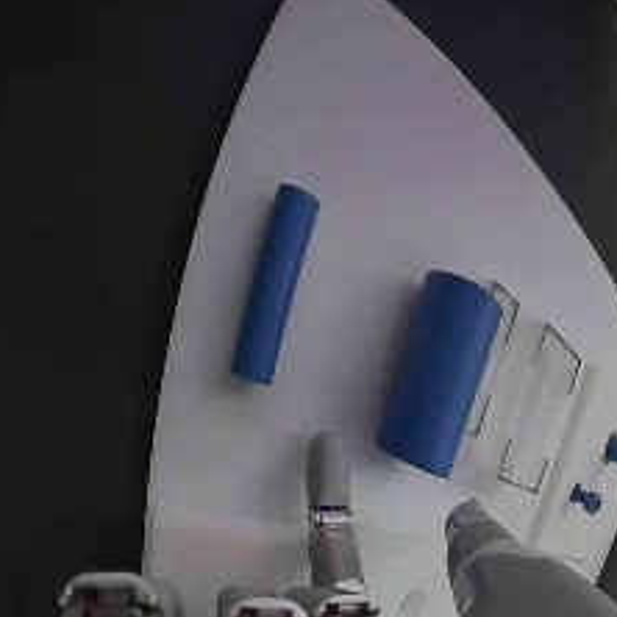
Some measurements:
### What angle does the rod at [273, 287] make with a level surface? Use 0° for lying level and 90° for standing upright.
2°.

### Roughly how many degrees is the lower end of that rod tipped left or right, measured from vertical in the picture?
16° left.

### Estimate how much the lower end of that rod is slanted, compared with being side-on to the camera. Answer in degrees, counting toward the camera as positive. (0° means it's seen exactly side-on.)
6

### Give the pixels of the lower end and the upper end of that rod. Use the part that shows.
[247, 383] and [303, 190]

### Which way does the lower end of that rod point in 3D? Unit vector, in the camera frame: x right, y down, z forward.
x=-0.33, y=0.94, z=-0.09

